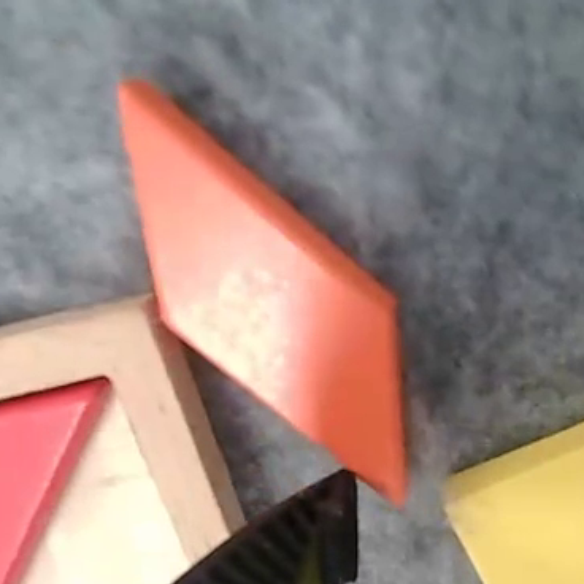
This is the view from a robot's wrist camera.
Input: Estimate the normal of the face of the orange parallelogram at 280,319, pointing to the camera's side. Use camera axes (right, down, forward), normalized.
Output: x=-0.23, y=0.33, z=-0.92
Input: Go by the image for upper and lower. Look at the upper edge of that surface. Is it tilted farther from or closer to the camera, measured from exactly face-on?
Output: Closer
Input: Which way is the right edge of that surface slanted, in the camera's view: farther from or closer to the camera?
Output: Closer
